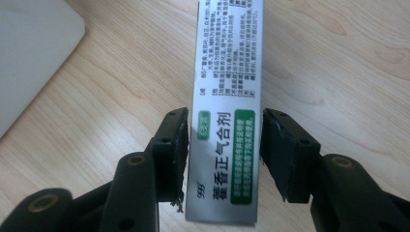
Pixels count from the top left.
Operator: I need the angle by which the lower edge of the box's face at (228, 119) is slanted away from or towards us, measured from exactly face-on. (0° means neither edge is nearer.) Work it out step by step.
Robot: Normal (right, down, forward): [-0.06, -0.08, -1.00]
Result: 4 deg towards us
